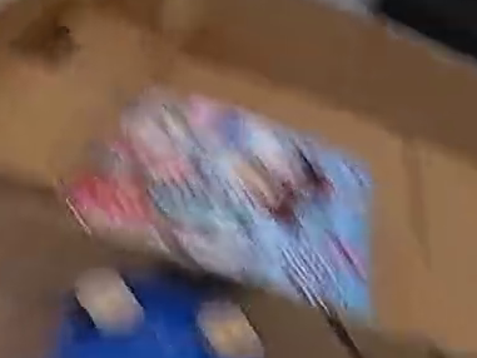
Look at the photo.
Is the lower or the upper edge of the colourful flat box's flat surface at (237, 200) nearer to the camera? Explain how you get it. Normal (right, down, forward): x=0.38, y=-0.81, z=-0.45
Result: lower
